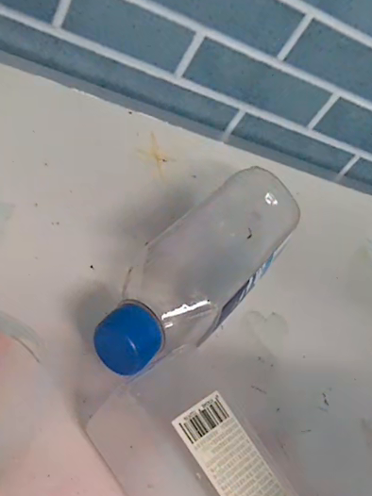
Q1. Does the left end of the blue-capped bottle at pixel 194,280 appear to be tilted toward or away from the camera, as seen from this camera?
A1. toward

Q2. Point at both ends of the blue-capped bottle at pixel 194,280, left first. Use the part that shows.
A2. 102,361 and 292,195

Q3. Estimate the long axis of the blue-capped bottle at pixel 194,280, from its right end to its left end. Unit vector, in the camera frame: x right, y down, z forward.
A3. [-0.64, 0.48, -0.60]

